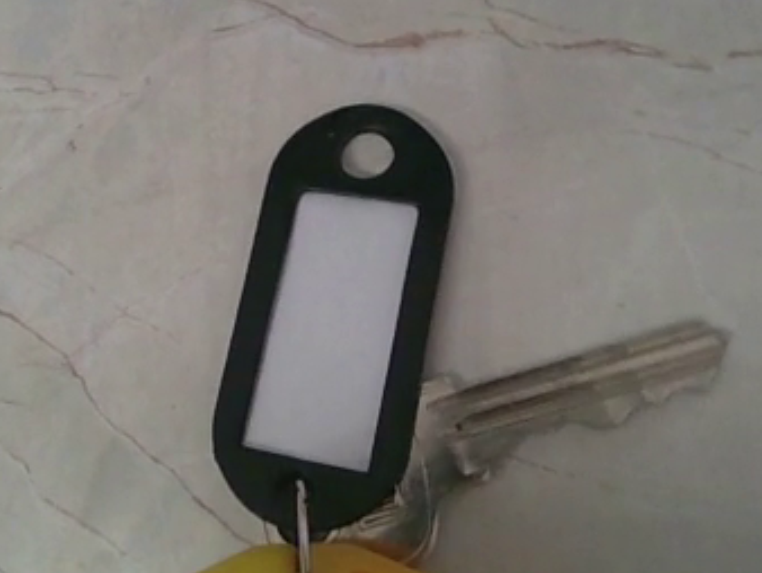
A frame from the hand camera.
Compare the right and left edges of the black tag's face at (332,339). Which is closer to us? right
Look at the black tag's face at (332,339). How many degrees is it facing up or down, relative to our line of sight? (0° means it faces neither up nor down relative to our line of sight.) 7 degrees up
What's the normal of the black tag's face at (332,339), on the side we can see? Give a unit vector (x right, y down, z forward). [-0.10, -0.19, -0.98]
